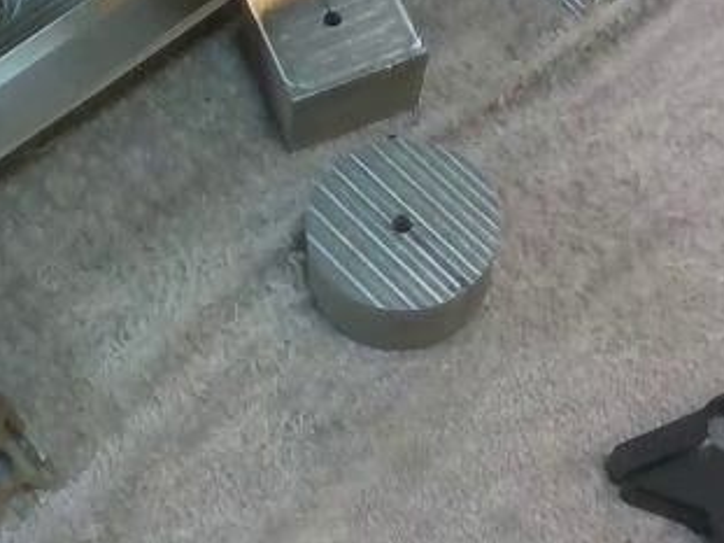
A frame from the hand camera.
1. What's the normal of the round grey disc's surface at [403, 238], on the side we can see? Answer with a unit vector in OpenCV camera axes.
x=0.00, y=-0.37, z=-0.93
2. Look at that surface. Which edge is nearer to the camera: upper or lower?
the lower edge
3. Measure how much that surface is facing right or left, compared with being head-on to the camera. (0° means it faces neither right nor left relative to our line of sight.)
1 degree right
